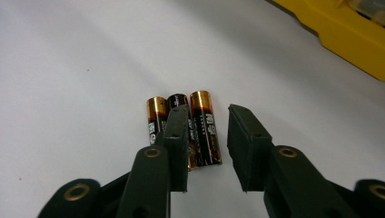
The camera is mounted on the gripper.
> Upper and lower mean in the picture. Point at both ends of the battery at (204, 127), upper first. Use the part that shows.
(199, 91) and (210, 165)
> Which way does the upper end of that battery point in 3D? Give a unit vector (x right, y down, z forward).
x=-0.12, y=-0.94, z=0.33
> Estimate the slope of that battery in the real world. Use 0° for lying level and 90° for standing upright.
2 degrees
